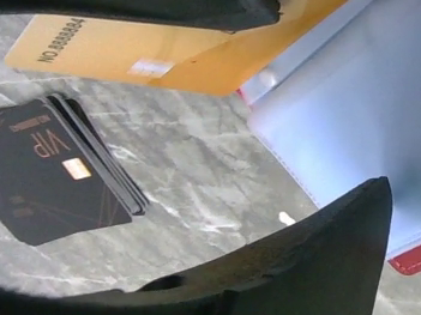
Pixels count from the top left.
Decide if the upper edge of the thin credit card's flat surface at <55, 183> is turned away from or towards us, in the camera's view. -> towards
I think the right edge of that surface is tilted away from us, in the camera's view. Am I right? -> no
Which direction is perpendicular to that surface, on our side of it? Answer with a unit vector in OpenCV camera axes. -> [-0.65, 0.49, -0.58]
